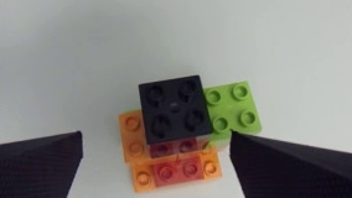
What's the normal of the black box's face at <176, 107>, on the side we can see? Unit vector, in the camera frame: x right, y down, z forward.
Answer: (0.01, -0.34, -0.94)
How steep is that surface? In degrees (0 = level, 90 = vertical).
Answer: 3 deg
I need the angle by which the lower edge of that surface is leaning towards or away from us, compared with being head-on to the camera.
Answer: 18 deg towards
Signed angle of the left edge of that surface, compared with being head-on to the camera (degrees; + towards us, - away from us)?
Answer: 0
